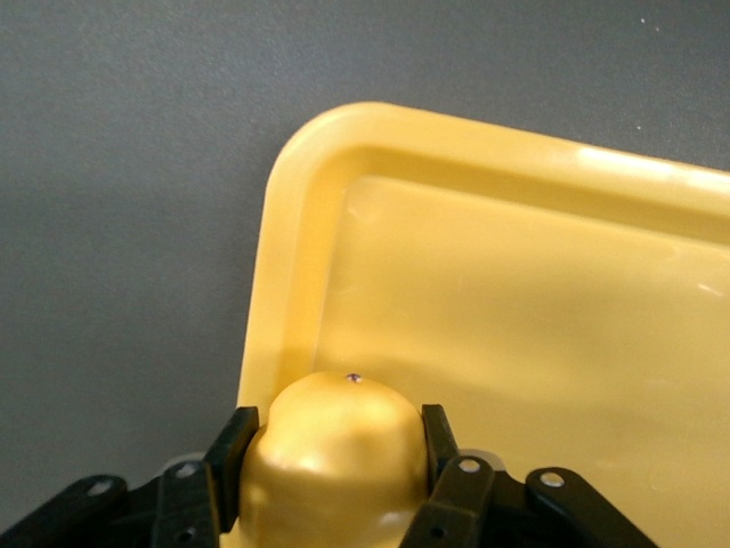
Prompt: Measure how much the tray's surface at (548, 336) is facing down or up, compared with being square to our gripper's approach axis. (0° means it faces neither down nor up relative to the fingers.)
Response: 5° down

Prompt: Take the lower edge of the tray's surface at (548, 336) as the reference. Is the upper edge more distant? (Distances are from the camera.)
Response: no

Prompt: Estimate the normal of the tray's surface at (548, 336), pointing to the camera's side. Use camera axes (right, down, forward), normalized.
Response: (-0.06, 0.16, -0.98)

